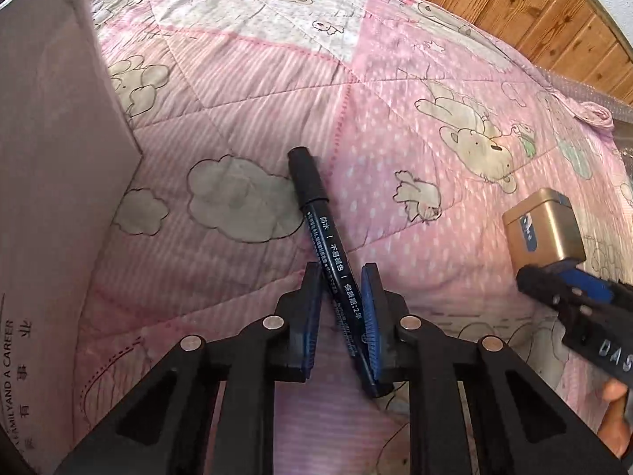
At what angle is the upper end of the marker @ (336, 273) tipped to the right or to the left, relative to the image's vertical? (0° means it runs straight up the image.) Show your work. Ends: upper (298, 146); lower (377, 396)
Result: 18° left
